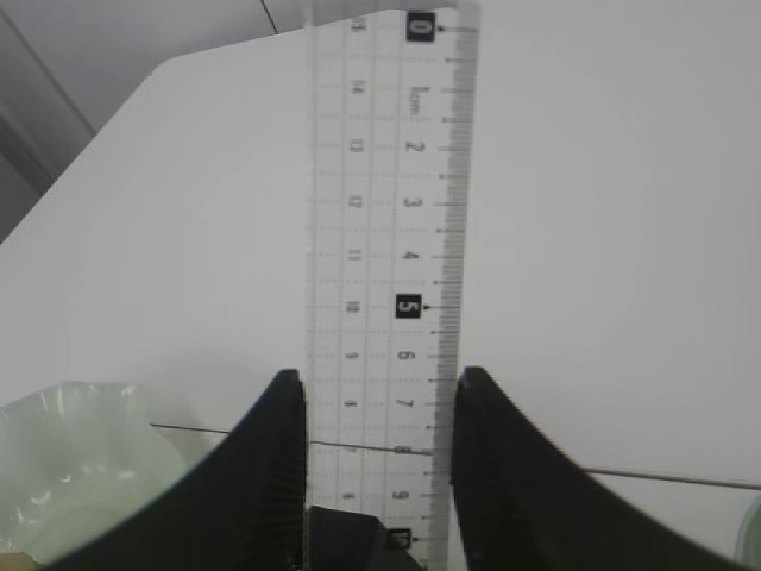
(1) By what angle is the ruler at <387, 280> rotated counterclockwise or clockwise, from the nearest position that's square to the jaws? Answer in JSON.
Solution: {"direction": "none", "degrees": 0}
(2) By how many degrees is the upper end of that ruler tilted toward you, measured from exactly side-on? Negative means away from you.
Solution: 16
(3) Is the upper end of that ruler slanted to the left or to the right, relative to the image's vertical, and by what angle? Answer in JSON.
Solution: {"direction": "none", "degrees": 0}
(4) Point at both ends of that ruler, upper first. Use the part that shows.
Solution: <388, 0> and <385, 570>
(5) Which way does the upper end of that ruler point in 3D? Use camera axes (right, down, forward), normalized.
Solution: (0.00, -0.97, -0.24)
